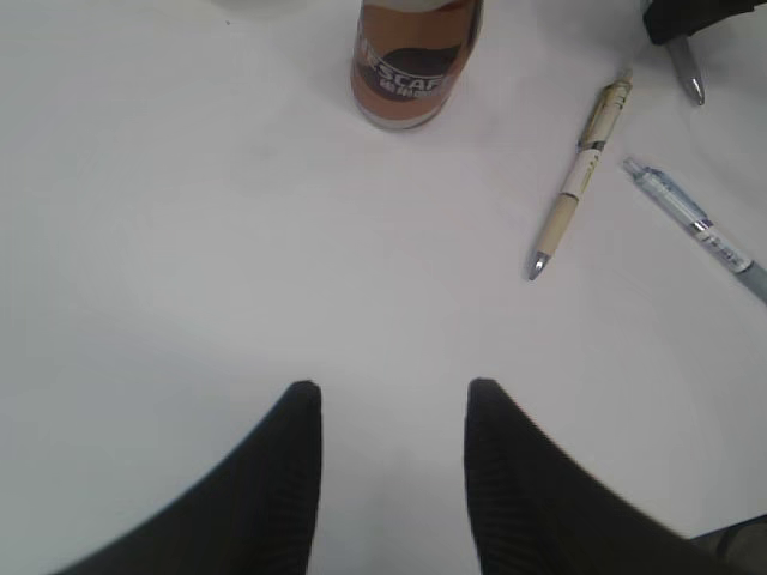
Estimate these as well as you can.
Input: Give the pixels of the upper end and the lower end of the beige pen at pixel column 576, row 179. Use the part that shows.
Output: column 625, row 68 and column 532, row 280
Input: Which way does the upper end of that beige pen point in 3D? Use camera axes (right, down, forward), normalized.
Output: (0.44, -0.88, 0.20)
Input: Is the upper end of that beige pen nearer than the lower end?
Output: no
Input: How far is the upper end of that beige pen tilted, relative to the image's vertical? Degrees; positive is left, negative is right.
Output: -24
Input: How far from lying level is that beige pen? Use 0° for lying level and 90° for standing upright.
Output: 1 deg
